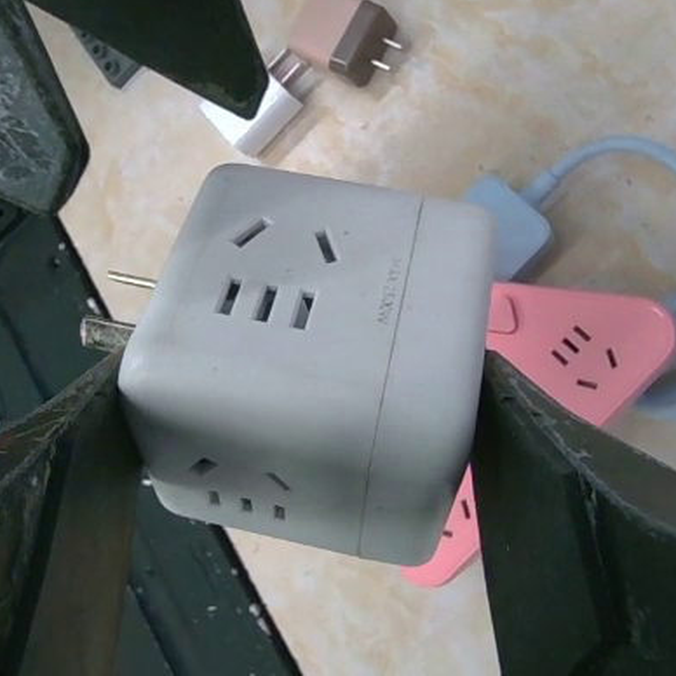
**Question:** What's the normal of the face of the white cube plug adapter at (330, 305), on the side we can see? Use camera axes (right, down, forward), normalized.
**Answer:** (0.01, -0.57, -0.82)

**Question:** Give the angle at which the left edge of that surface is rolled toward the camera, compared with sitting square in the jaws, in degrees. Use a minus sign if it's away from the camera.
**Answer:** 0

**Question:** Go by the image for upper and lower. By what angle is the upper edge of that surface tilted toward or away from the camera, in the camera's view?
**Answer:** away by 37 degrees

